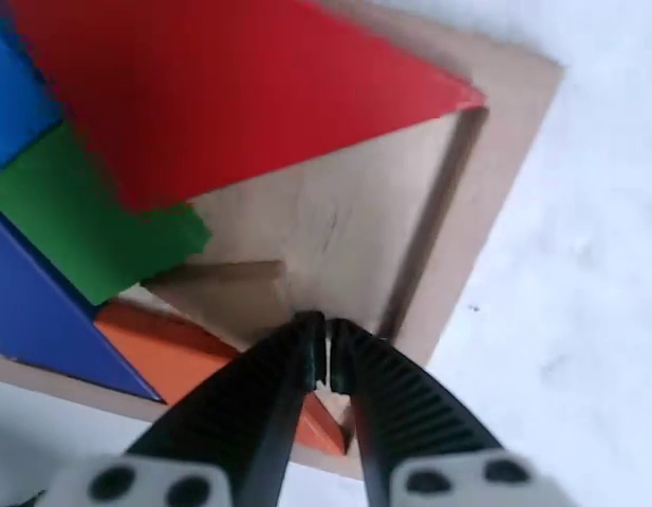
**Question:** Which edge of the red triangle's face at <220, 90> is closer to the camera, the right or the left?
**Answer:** Right

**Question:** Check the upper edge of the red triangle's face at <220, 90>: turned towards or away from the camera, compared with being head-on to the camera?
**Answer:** Towards

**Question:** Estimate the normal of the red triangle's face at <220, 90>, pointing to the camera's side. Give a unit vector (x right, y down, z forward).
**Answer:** (-0.16, 0.50, -0.85)

